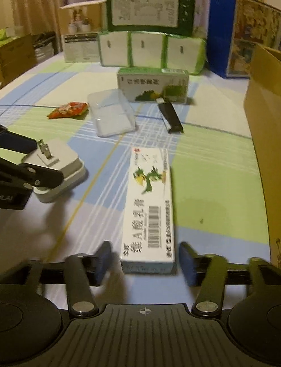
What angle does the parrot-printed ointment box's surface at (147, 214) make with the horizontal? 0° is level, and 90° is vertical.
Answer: 1 degree
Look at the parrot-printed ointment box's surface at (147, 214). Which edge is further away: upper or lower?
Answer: The upper edge
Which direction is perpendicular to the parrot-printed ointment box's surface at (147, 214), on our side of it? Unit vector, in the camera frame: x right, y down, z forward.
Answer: [-0.01, -0.67, -0.74]
